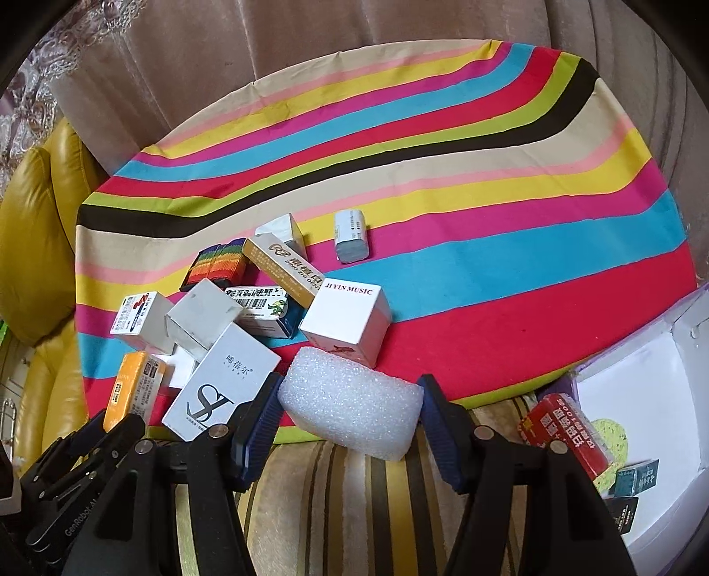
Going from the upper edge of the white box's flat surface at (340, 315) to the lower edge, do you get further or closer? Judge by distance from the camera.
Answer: Closer
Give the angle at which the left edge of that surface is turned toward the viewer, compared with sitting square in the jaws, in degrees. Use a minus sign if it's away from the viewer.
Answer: -16
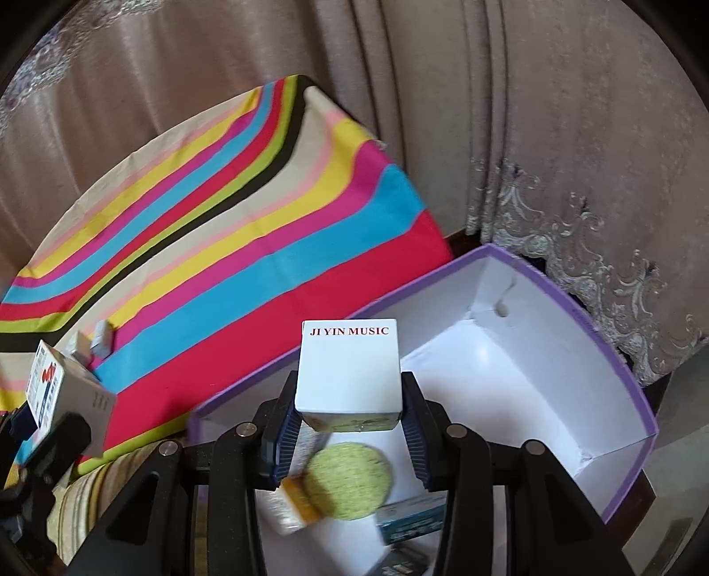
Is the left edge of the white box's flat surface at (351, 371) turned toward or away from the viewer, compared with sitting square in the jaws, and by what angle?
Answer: 6° away from the viewer
